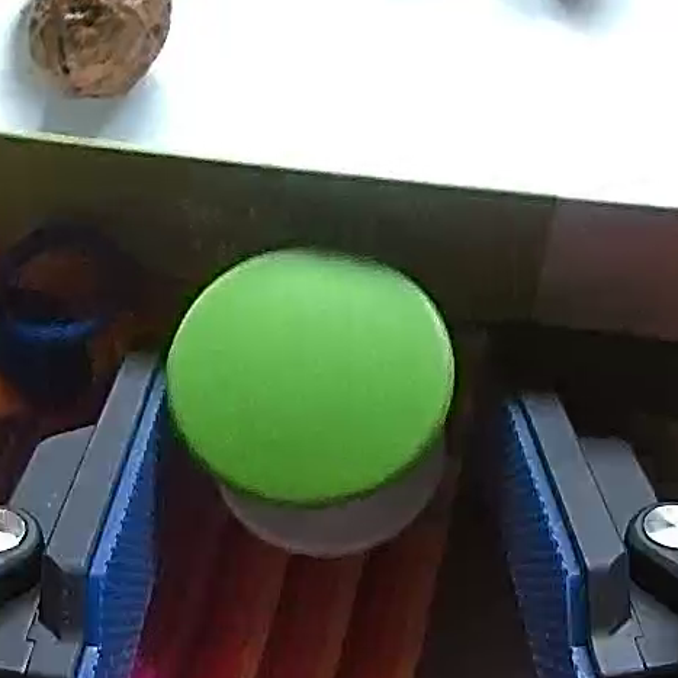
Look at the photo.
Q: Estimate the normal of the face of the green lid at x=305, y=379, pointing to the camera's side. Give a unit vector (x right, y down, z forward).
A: [-0.08, -0.40, -0.91]
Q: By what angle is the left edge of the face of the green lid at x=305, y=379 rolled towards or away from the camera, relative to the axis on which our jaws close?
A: 5° away
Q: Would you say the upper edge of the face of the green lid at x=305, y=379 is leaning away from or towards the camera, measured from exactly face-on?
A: Away
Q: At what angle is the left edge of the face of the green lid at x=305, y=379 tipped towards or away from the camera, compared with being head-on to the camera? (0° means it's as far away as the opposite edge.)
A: 7° away
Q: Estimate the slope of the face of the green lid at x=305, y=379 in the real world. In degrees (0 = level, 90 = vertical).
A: 2°
